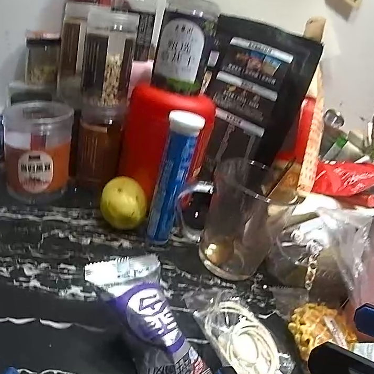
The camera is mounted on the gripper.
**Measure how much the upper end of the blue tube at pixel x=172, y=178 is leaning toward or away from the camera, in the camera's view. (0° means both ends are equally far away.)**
Toward by 26 degrees

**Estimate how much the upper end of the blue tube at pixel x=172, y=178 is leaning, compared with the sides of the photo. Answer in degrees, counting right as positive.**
15

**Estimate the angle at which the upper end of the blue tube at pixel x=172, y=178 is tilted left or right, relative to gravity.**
0 degrees

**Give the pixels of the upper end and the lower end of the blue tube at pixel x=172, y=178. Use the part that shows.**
x=190, y=111 and x=154, y=244

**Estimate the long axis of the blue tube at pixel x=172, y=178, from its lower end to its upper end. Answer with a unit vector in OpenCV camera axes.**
(0.27, -0.86, -0.43)

